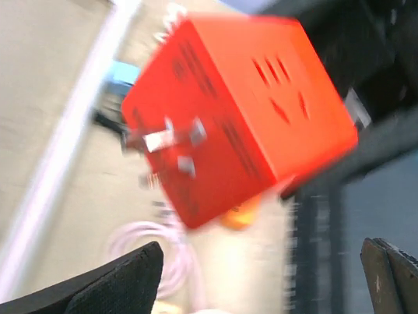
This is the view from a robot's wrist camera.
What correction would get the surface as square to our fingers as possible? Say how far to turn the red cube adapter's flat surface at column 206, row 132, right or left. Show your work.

Normal (right, down, forward): (-0.69, 0.21, -0.70)
Fingers: (0.15, -0.68, 0.72)
Result: turn it right by 35°

